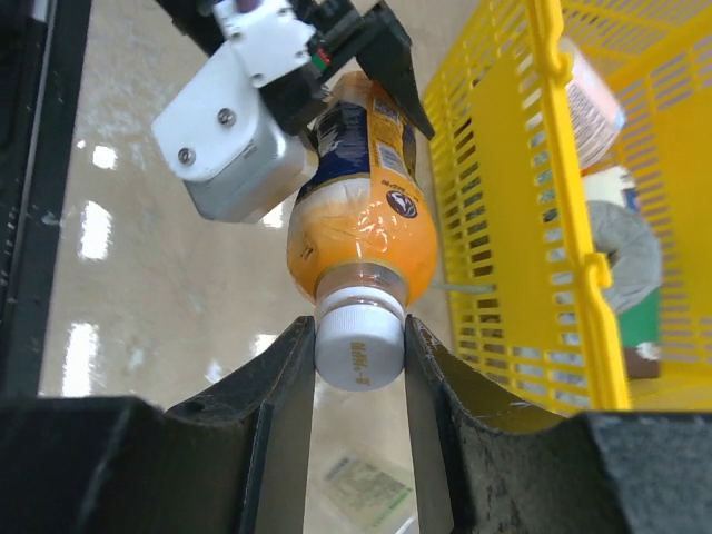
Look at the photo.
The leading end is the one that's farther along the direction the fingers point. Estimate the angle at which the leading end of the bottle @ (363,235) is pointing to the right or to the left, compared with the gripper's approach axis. 1 degree to the right
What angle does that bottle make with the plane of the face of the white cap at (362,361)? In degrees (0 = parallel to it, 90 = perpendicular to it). 72 degrees
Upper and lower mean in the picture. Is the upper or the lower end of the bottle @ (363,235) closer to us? the lower end
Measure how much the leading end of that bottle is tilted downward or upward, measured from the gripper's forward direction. 1 degree upward
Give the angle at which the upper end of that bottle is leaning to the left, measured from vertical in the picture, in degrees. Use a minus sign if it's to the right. -1
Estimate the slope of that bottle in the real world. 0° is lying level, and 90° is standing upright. 27 degrees
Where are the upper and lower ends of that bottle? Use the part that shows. (366,72) and (361,390)
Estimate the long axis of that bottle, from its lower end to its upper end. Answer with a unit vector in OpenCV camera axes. [0.02, -0.77, 0.64]
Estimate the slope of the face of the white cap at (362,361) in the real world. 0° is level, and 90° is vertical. 46 degrees
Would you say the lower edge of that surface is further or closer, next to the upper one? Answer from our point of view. further
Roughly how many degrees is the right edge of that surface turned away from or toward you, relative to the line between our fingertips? 0 degrees
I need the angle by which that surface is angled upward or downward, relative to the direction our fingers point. 17 degrees upward
